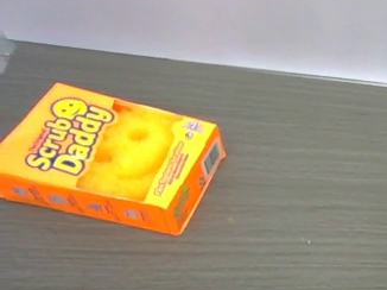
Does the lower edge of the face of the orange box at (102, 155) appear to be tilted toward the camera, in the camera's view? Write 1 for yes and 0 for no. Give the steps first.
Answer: Normal (right, down, forward): (-0.14, -0.68, -0.72)
Result: 1
